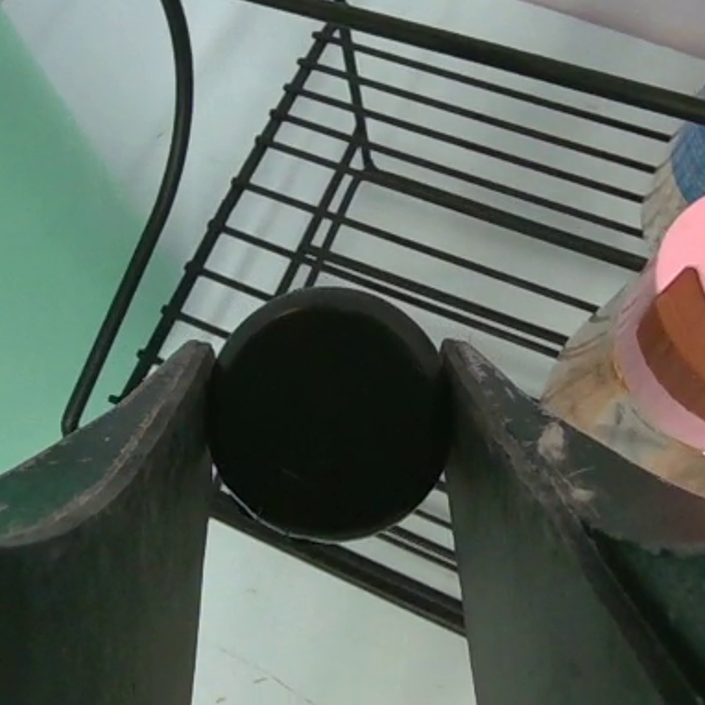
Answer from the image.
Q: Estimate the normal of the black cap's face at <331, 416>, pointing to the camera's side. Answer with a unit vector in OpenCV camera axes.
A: (-0.03, 0.01, -1.00)
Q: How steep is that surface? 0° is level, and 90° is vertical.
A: 18°
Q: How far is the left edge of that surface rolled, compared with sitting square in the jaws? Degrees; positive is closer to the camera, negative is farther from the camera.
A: -3
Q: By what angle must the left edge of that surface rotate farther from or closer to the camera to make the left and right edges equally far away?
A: Turn it closer to the camera by 3°
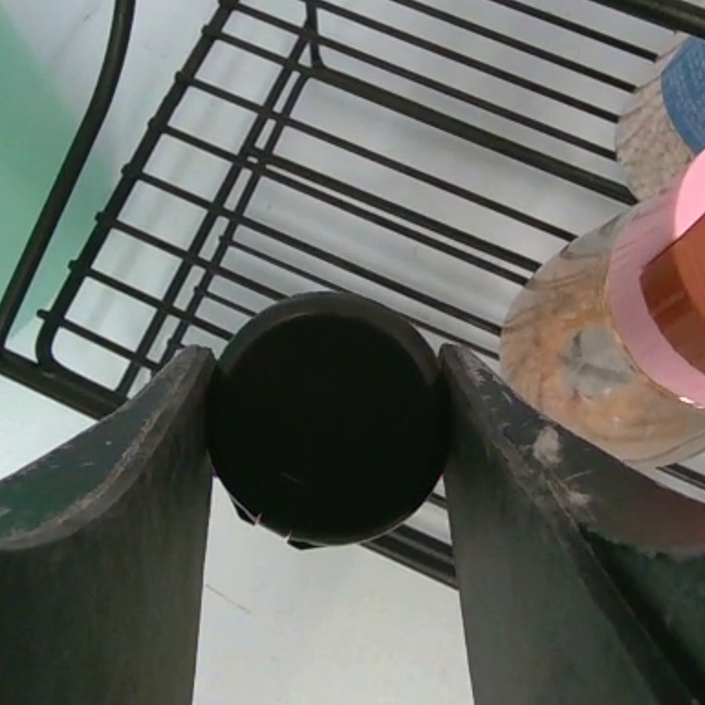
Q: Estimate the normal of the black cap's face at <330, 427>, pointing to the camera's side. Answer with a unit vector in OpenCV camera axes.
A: (-0.01, 0.12, -0.99)
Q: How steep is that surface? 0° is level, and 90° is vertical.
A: 16°
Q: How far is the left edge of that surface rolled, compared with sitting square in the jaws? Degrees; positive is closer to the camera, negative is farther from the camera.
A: -2
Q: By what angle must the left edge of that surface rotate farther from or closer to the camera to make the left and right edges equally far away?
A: Turn it closer to the camera by 2°
